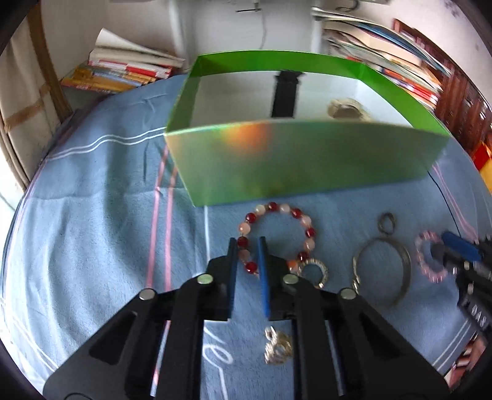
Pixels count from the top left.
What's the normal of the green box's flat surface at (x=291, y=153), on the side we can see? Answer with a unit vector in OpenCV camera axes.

x=0.12, y=0.83, z=-0.55

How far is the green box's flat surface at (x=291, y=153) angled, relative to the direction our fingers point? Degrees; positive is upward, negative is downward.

-40

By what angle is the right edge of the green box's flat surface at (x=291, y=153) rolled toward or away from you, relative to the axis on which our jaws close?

Away by 7°

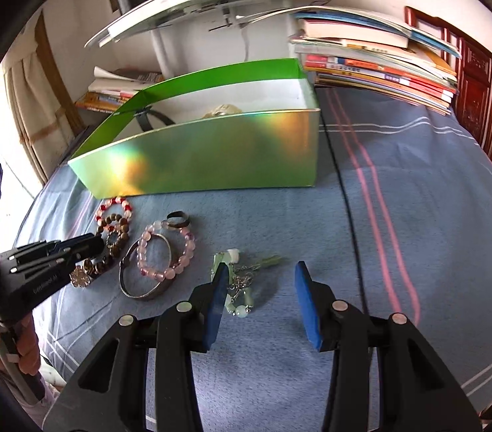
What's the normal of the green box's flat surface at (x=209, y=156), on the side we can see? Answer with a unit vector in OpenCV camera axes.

x=-0.12, y=0.82, z=-0.56

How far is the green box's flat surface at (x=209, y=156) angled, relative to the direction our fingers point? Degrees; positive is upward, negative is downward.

-40

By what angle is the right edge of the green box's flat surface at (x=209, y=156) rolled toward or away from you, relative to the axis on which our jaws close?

Toward by 4°

